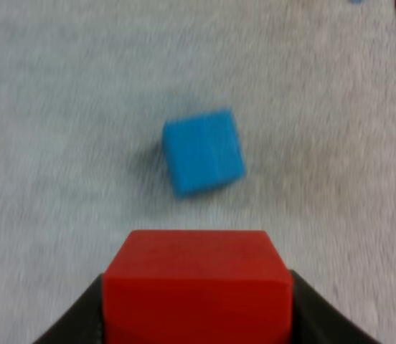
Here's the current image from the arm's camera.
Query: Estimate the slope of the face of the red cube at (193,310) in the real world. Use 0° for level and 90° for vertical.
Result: 18 degrees
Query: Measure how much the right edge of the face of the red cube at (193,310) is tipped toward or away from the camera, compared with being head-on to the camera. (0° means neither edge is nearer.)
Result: 2 degrees away
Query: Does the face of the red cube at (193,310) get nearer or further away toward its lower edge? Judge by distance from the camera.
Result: further away
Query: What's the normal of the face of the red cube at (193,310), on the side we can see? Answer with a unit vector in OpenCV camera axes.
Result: x=0.05, y=0.14, z=-0.99
